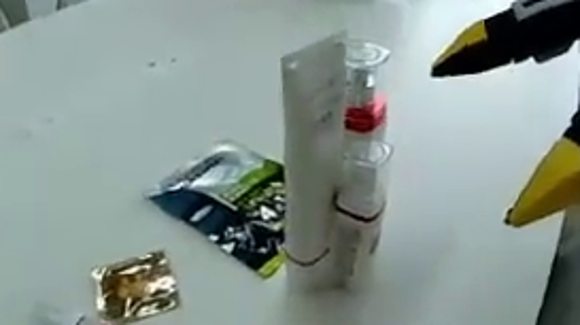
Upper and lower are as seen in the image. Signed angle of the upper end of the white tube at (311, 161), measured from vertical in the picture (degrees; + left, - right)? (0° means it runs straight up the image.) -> -3
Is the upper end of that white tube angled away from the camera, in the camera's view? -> No
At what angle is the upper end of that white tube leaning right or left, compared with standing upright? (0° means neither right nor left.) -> 0°
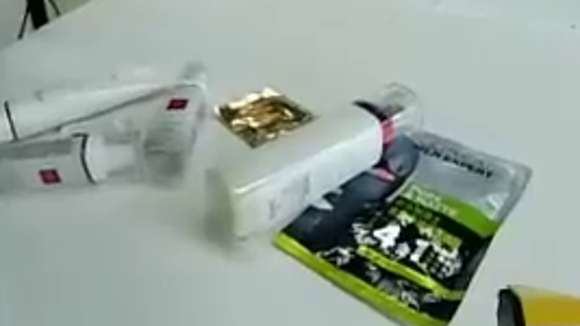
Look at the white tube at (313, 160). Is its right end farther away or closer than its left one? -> Farther away
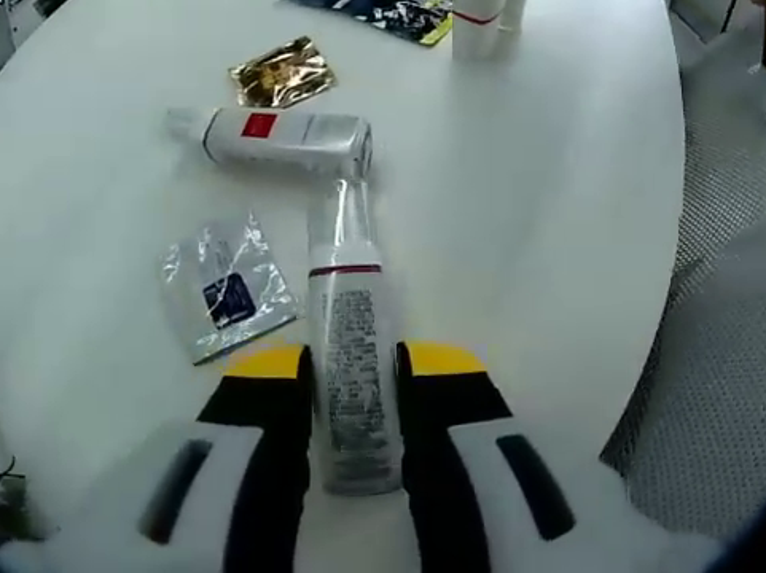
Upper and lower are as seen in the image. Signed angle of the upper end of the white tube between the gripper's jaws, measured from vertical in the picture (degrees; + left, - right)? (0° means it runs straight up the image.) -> 4
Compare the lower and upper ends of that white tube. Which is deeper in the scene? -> Upper
